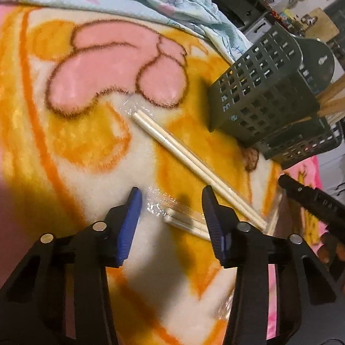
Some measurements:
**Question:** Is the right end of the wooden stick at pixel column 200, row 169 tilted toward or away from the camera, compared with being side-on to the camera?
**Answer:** Away.

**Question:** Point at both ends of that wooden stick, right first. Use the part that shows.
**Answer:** column 266, row 227 and column 134, row 112

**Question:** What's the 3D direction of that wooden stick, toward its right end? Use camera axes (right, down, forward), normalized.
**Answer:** (0.74, 0.61, 0.28)

